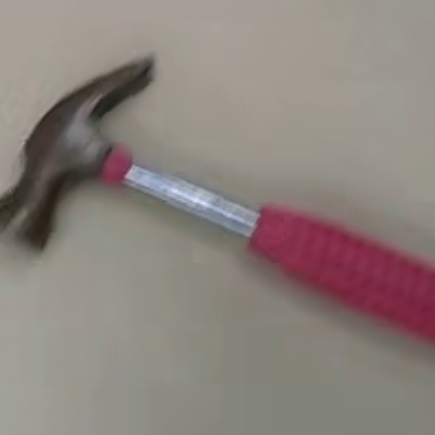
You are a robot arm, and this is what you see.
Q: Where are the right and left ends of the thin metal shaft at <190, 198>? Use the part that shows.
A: <255, 226> and <126, 171>
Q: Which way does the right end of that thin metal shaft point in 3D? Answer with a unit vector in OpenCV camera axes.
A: [0.93, 0.37, -0.01]
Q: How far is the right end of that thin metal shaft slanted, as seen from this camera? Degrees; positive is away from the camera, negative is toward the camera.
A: -3
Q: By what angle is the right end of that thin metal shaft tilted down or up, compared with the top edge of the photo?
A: down by 23°
